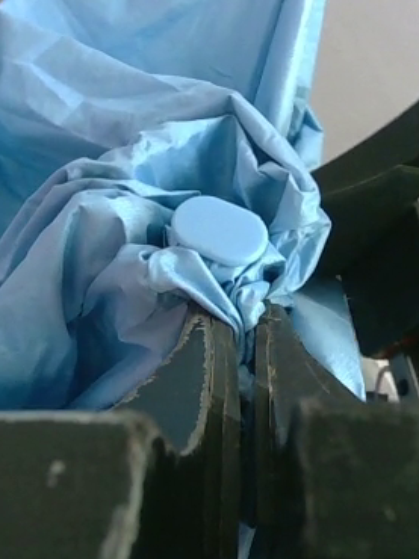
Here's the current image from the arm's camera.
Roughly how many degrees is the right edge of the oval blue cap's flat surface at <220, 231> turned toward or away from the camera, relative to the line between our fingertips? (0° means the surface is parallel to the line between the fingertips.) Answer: Away from the camera by 11 degrees.
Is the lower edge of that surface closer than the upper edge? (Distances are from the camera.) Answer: Yes.
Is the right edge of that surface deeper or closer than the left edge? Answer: Deeper.
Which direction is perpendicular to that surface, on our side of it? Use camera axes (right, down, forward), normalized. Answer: [0.15, -0.66, -0.74]
